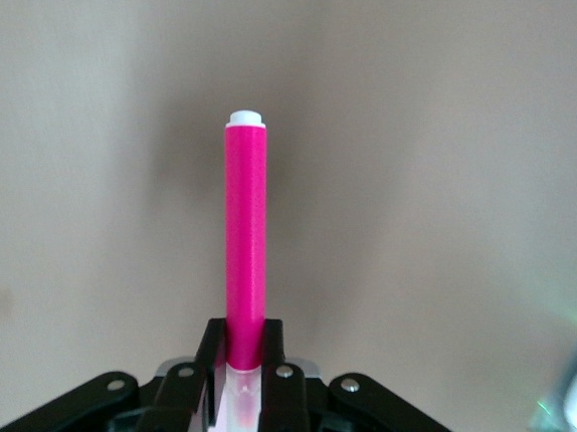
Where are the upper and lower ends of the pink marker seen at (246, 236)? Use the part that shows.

(247, 110) and (245, 370)

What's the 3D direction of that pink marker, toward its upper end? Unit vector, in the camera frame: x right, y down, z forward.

x=0.01, y=-1.00, z=-0.07

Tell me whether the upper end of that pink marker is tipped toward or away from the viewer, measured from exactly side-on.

Toward.

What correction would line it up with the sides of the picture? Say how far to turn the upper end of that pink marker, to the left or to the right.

0°.

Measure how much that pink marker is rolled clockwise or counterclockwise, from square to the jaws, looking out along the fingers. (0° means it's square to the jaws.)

2° CW.

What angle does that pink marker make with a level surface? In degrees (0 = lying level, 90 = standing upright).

14°.

